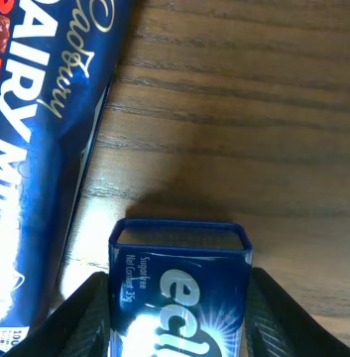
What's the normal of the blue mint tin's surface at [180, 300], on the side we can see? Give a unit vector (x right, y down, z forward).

[-0.01, 0.22, -0.98]

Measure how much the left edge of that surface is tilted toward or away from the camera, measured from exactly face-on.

1 deg toward

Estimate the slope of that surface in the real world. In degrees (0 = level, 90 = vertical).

4 deg

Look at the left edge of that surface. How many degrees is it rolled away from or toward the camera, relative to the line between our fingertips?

0 deg

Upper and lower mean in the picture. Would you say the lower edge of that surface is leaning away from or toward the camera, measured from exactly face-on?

Away

